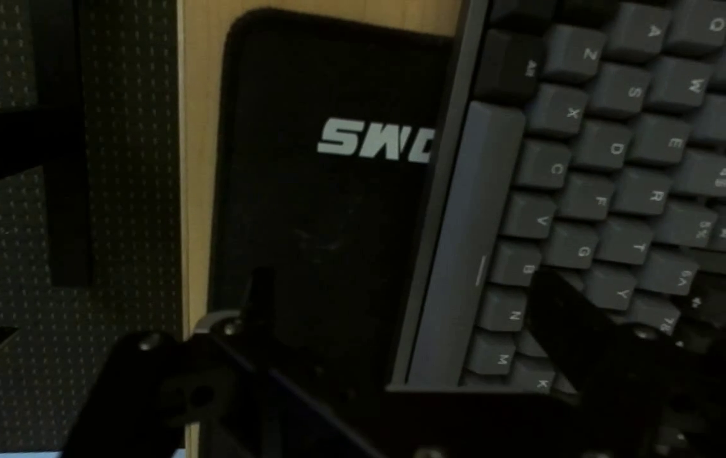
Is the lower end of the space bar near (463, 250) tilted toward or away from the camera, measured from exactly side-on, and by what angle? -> 16° away
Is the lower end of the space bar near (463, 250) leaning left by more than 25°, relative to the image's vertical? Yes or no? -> no
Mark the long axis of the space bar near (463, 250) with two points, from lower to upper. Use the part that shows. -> (428, 392) and (499, 105)
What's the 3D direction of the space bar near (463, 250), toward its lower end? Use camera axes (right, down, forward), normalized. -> (-0.17, 0.95, 0.25)
